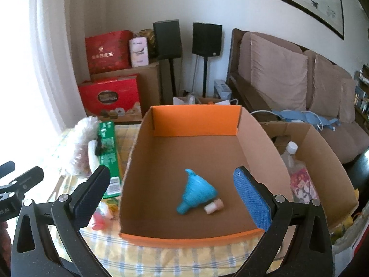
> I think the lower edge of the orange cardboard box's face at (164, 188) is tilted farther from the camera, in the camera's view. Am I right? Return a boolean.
false
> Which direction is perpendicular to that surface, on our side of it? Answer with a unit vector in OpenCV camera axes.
(0.02, -0.74, -0.67)
